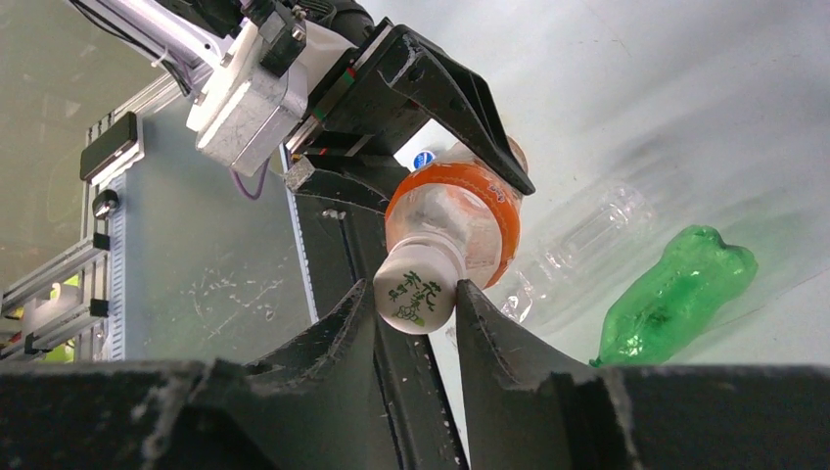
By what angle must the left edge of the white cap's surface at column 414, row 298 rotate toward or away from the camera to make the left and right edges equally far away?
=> Turn it 2 degrees toward the camera.
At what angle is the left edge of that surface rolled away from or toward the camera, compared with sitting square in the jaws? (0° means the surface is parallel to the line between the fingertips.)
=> 1 degree away.
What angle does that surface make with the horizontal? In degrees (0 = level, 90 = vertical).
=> 38 degrees.
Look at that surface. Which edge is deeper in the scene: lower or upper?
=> Lower.
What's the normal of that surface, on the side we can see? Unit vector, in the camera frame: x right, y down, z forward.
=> (-0.04, 0.24, -0.97)
